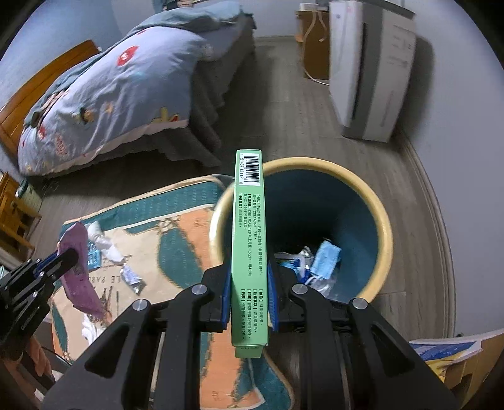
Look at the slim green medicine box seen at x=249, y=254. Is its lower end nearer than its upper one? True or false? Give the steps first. Ends: lower x=250, y=358; upper x=248, y=149
Axis, upper to lower (right, down, forward): x=0.01, y=0.86, z=-0.50
Result: true
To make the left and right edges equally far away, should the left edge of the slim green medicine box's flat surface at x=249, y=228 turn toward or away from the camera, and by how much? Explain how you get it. Normal (right, down, forward): x=0.08, y=-0.51, z=-0.86
Result: turn it 4 degrees away from the camera
